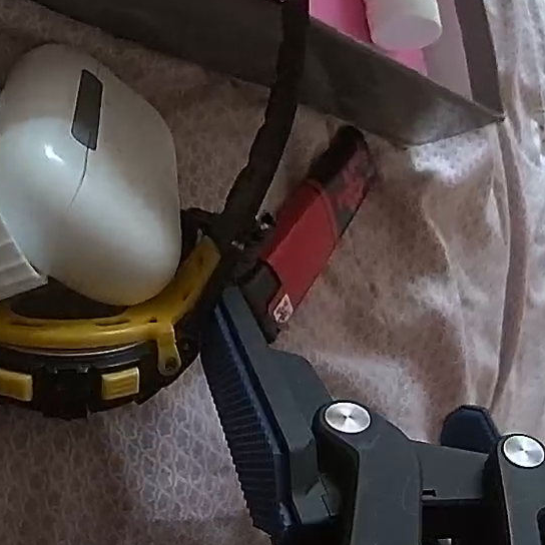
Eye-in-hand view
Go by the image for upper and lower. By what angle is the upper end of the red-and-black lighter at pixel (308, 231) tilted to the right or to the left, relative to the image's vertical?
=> Right by 30°
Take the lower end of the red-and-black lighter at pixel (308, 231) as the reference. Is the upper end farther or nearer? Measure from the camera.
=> Farther
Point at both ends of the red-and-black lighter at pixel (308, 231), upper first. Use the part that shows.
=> (362, 133) and (249, 326)
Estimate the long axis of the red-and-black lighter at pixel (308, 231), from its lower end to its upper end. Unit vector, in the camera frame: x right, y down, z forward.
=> (0.44, -0.70, 0.57)
